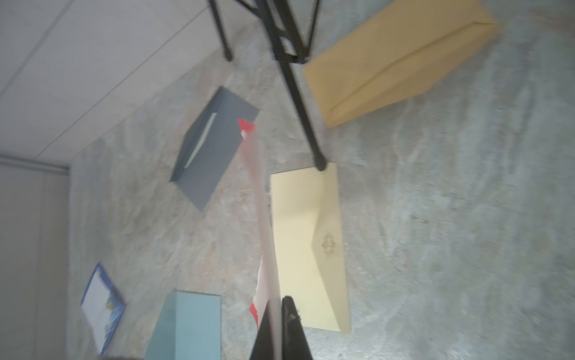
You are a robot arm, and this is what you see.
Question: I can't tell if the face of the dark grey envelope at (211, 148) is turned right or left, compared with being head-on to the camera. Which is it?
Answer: Left

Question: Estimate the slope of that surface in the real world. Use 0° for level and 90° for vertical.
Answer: 1°

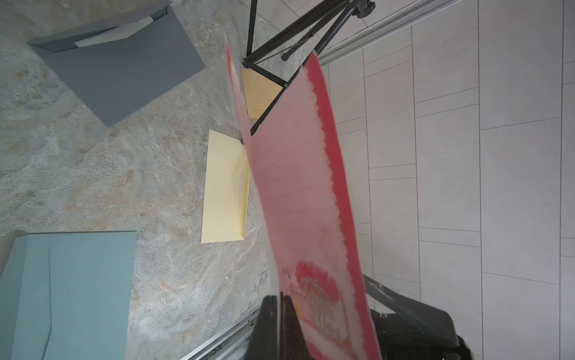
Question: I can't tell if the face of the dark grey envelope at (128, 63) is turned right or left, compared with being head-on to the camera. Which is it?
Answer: Right

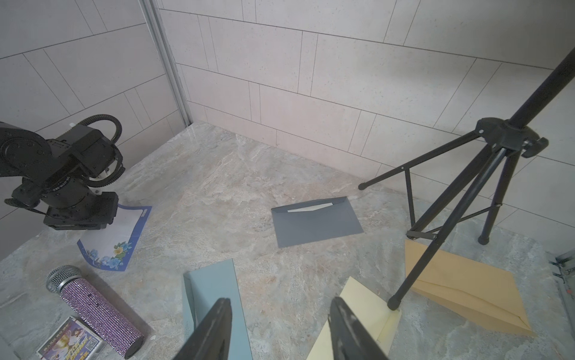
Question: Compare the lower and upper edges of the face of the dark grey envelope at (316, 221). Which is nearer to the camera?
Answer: Lower

